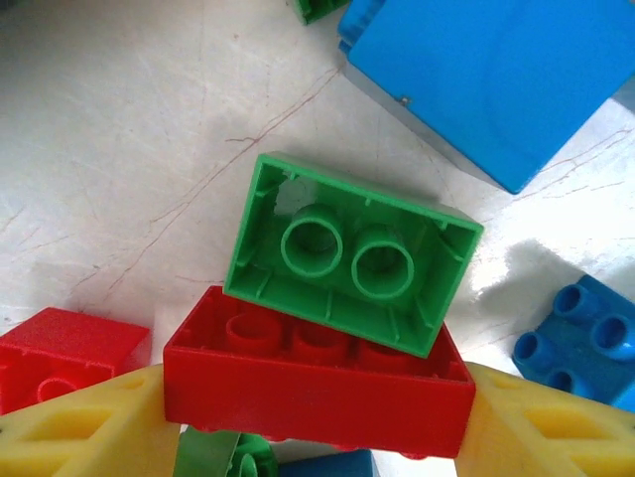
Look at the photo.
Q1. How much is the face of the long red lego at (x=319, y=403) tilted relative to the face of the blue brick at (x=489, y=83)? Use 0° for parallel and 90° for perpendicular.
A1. 4°.

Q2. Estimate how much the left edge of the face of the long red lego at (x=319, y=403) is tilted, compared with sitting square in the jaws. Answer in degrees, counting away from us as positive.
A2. 3

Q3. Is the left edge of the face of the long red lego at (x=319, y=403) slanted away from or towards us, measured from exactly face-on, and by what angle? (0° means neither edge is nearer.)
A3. Away from us by 3°.

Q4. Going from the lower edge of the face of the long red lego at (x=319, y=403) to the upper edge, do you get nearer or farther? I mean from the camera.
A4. Nearer.

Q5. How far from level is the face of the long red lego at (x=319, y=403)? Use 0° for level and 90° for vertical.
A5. 4°.

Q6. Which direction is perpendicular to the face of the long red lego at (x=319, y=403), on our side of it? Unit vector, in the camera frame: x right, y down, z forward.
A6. [-0.04, 0.23, -0.97]

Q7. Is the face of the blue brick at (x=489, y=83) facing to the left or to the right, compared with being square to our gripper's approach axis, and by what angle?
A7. To the left by 5°.

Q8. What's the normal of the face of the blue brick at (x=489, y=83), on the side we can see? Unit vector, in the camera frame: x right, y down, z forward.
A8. [-0.07, 0.29, -0.95]

